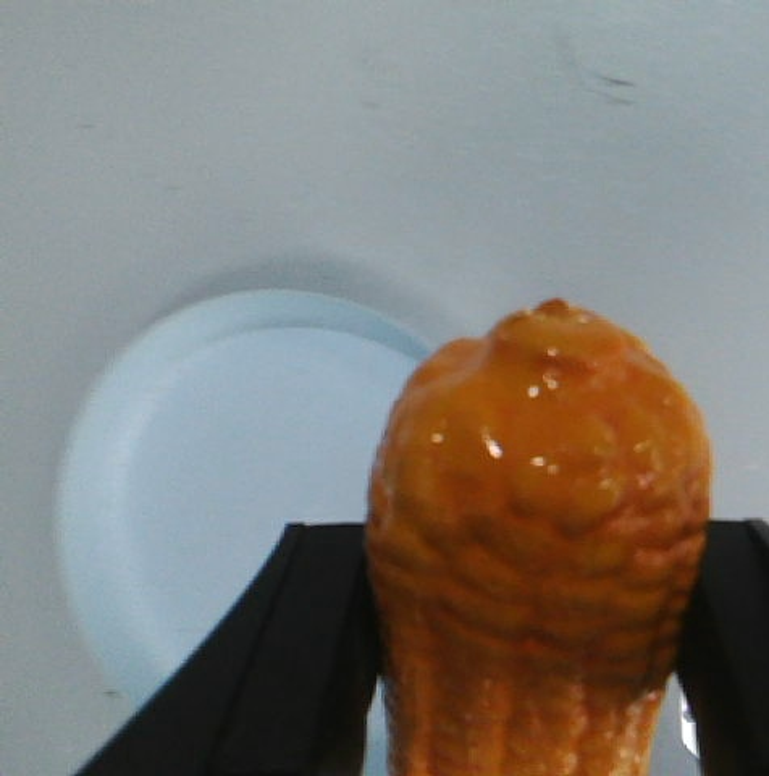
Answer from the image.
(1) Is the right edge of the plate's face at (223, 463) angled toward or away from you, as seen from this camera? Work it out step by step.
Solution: Normal (right, down, forward): x=-0.27, y=0.07, z=-0.96
Result: Toward
